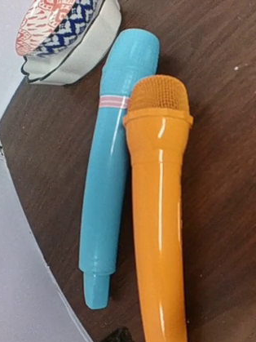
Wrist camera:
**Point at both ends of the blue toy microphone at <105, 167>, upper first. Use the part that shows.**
<135, 28> and <98, 309>

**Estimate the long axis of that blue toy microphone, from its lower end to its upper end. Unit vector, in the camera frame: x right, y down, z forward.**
(0.13, -0.99, -0.04)

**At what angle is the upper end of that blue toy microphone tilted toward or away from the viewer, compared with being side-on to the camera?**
3° toward

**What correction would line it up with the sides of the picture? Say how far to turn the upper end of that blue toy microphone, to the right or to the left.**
turn it 7° left

